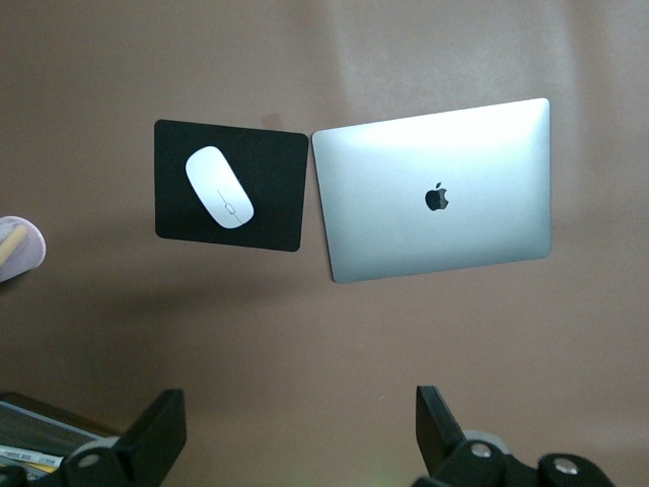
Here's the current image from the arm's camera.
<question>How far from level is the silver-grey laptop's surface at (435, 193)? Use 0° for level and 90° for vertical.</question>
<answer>0°.</answer>
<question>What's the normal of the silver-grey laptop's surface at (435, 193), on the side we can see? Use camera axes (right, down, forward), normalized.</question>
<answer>(-0.03, 0.25, -0.97)</answer>
